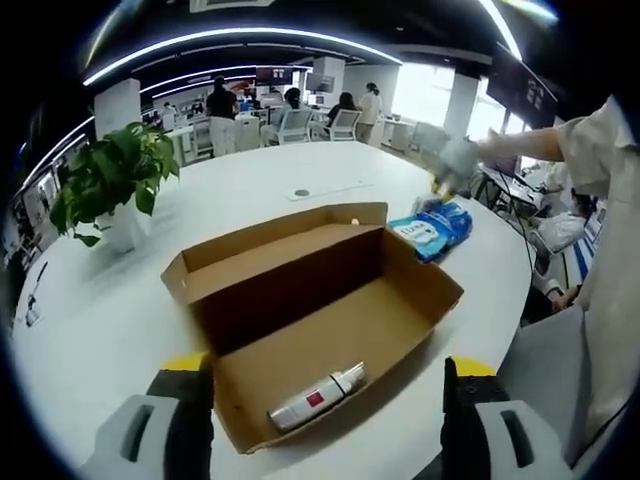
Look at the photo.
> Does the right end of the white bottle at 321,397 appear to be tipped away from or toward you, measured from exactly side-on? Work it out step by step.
Ends: right 366,366; left 273,423
Axis, left to right (right, down, forward): [0.83, -0.27, 0.49]
Result: Away.
